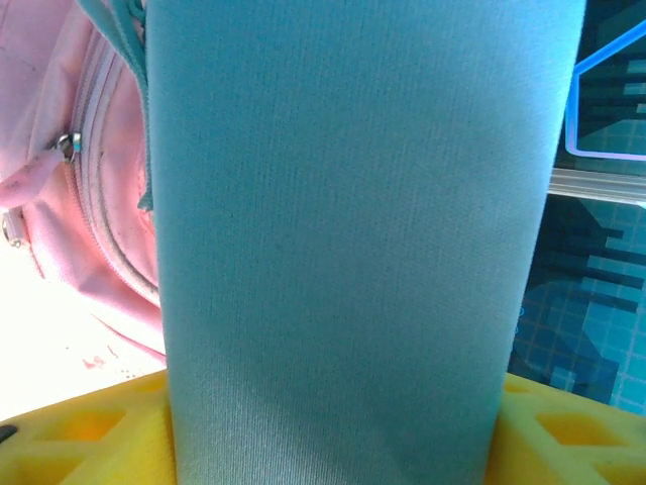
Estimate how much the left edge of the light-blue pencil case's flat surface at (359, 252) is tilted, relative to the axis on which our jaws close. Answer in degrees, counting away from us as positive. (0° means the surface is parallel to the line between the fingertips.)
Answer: -2
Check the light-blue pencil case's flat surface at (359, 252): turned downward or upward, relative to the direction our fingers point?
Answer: Up.
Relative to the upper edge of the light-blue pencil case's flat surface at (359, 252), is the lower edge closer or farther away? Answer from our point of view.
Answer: Farther away.
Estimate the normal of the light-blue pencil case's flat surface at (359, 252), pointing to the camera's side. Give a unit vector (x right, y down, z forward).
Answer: [0.01, 0.22, -0.98]
